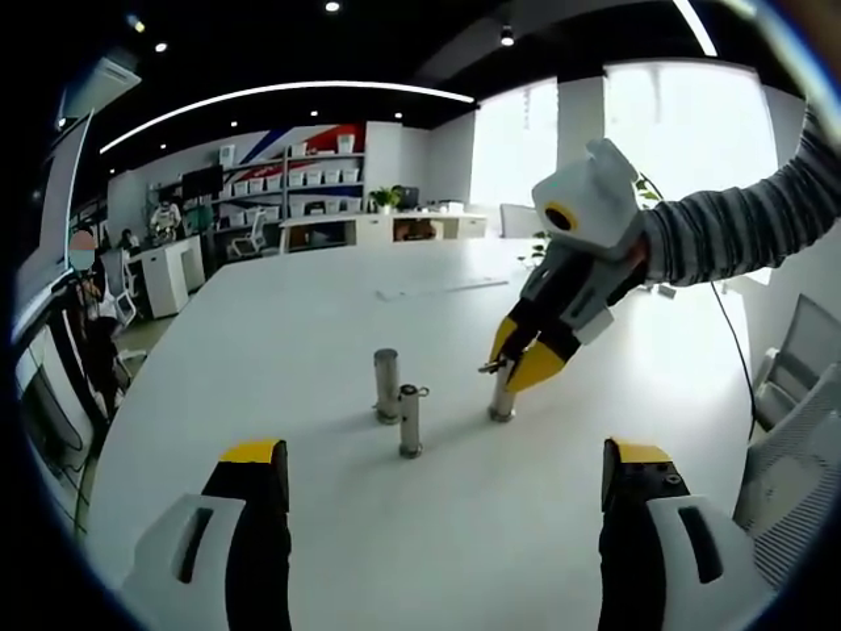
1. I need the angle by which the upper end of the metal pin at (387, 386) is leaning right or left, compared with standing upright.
2 deg right
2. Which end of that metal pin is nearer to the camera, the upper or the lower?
upper
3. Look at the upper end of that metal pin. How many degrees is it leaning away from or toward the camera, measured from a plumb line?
1 deg away
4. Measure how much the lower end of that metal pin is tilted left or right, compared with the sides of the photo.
3 deg right
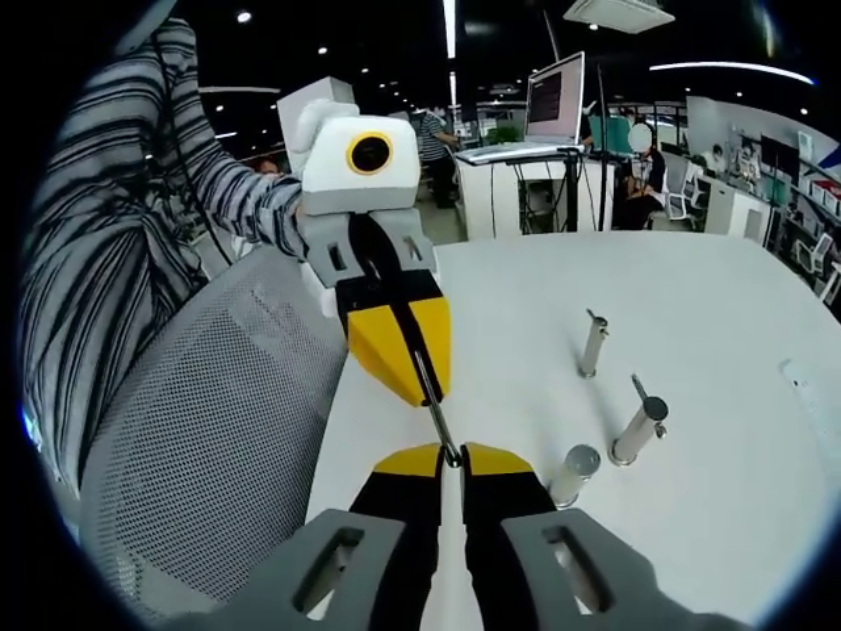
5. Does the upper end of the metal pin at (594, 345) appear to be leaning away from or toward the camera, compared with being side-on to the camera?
toward
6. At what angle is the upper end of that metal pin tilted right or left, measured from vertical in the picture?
15 deg right
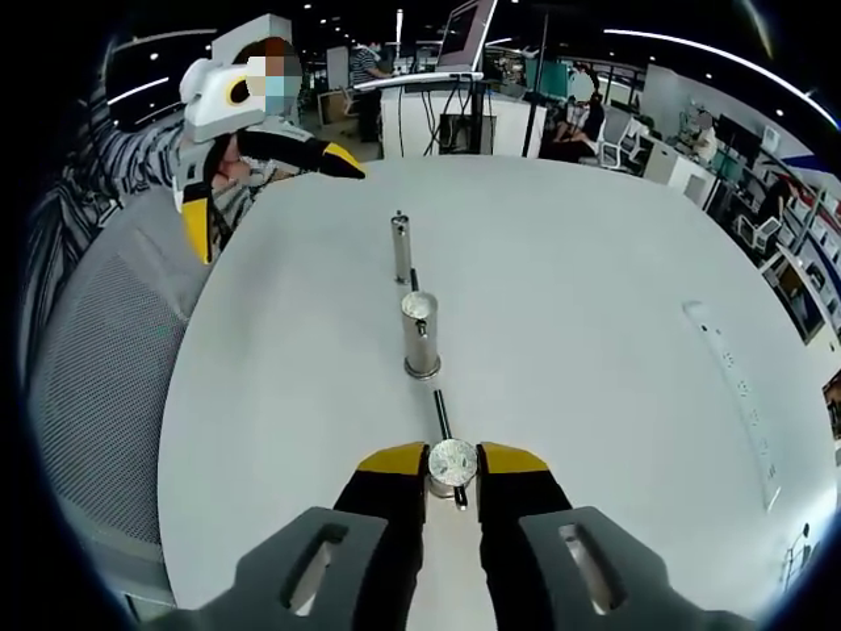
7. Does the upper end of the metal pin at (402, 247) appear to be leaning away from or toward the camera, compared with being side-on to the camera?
toward
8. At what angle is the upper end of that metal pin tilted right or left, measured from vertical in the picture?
4 deg left
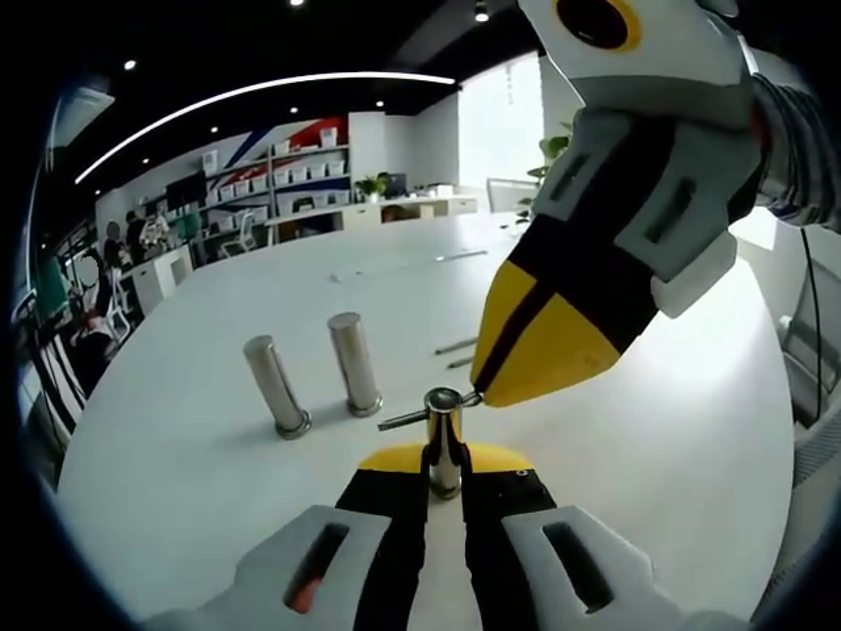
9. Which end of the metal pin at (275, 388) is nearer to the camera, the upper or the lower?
upper
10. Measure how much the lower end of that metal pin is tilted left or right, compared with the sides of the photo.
25 deg right
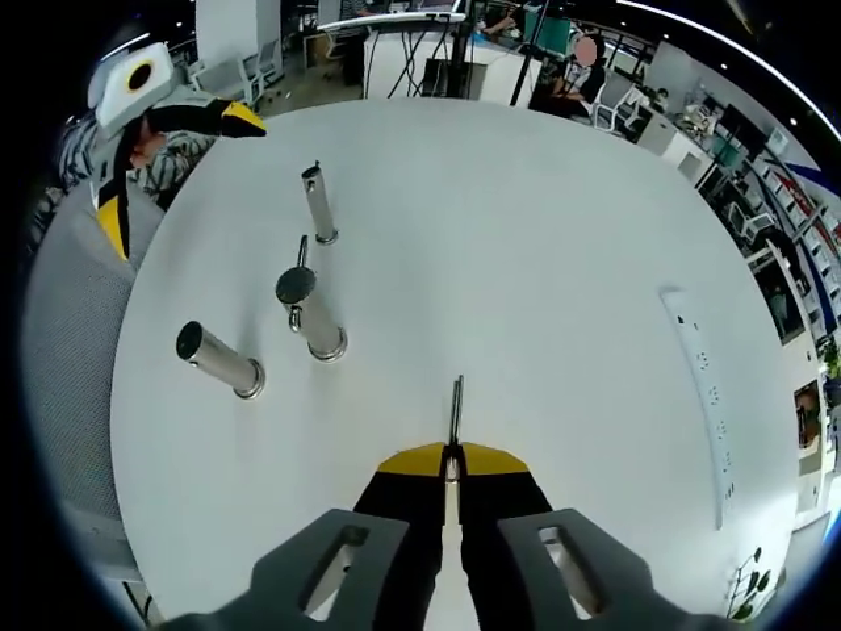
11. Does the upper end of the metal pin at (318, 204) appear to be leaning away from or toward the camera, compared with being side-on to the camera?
toward
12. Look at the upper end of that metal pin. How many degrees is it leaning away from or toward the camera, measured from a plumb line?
1 deg toward
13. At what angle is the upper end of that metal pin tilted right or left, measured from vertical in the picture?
15 deg left
